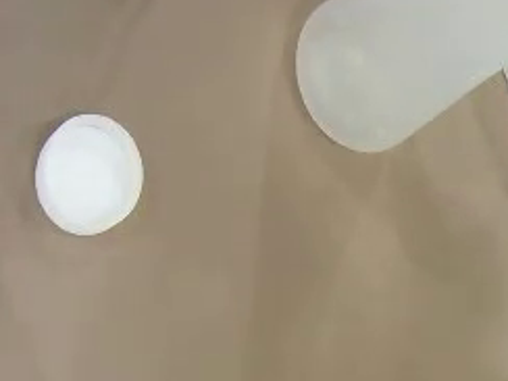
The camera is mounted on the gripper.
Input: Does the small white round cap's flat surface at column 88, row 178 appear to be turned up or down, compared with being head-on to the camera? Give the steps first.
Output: Normal (right, down, forward): x=0.65, y=-0.17, z=-0.74
Result: up
